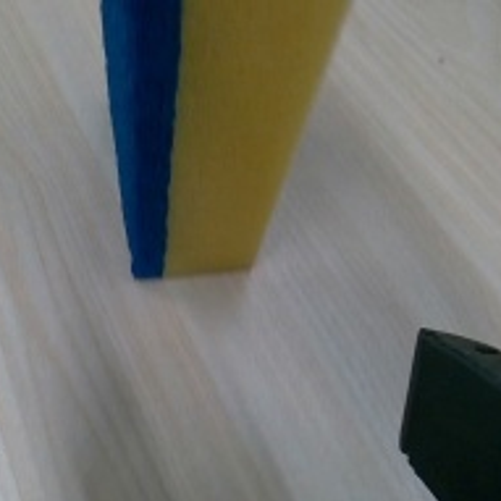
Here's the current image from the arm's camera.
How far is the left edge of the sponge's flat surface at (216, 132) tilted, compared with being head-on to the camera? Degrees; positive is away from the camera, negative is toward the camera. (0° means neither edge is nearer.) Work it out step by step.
Normal (right, down, forward): x=0.14, y=0.85, z=-0.51
Result: -11

